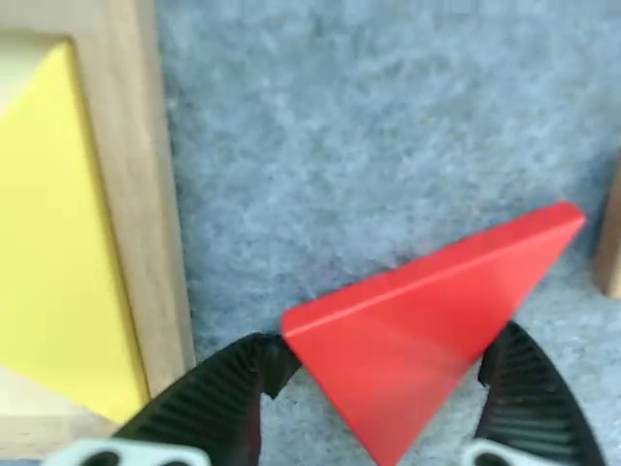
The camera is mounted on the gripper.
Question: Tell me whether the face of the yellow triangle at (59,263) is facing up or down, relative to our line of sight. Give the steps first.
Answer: Normal (right, down, forward): [0.01, 0.54, -0.84]
Result: Down

